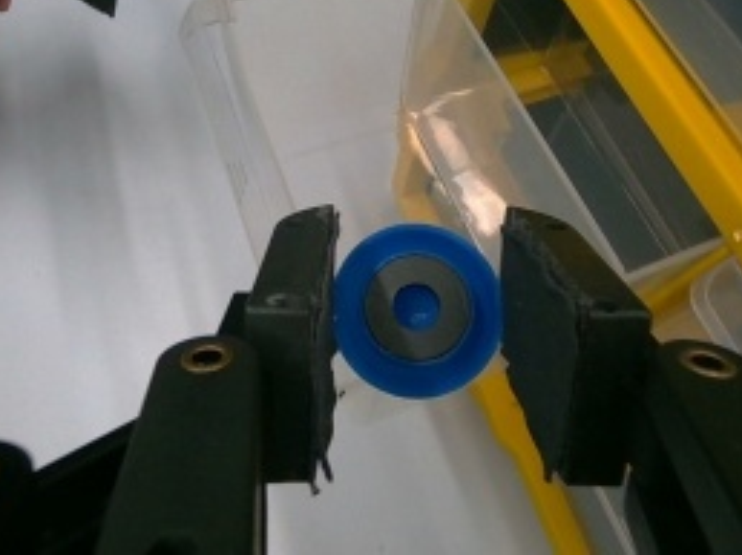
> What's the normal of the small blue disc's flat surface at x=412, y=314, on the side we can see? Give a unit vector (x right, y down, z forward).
(-0.05, -0.15, -0.99)
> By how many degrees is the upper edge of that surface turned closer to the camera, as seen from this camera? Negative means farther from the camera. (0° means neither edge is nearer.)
-5
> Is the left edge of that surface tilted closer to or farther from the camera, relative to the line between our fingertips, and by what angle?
4 degrees farther.
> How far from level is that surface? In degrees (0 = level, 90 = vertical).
16 degrees.
